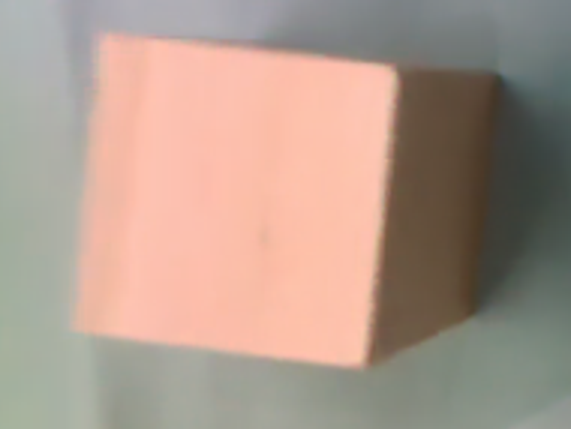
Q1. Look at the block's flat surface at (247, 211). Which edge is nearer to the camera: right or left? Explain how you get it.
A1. Normal (right, down, forward): x=-0.43, y=0.11, z=-0.89
Result: the right edge

